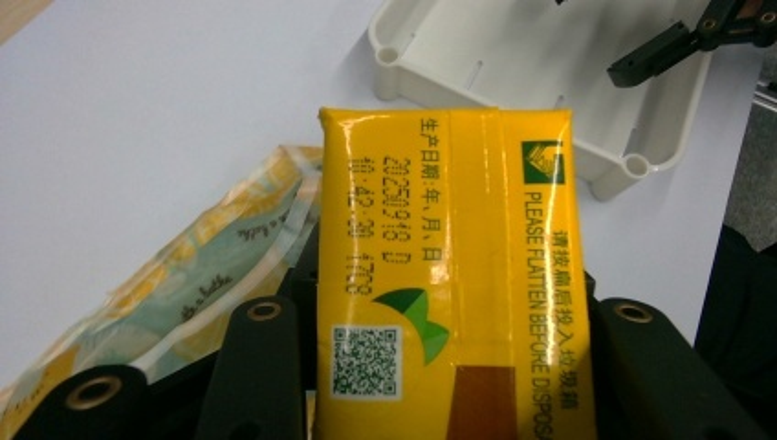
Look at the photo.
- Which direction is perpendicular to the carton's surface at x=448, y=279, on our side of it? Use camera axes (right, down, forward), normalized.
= (0.00, -0.14, -0.99)
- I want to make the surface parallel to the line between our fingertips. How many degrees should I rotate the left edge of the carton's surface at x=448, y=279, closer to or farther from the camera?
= 0°
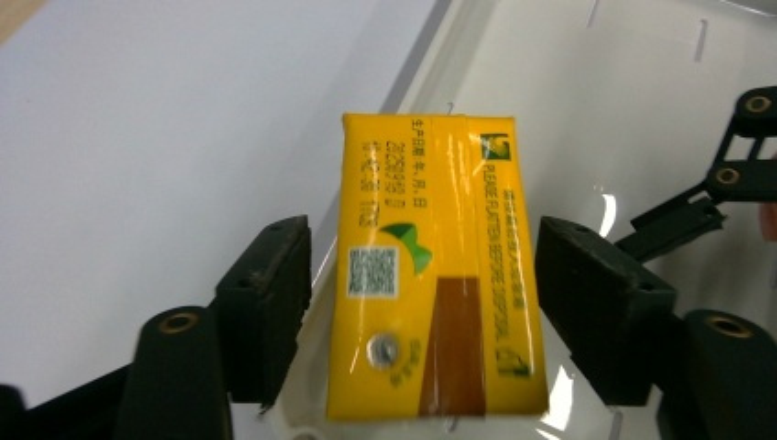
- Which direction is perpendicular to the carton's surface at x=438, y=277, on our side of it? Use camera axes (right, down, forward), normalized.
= (0.03, -0.31, -0.95)
